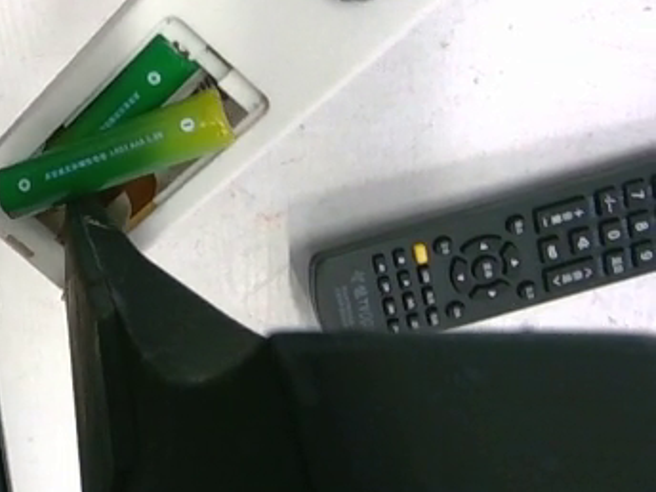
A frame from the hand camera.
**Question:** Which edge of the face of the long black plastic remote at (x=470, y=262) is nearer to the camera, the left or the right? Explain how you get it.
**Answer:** Normal (right, down, forward): x=0.32, y=0.39, z=-0.86
Result: The left edge

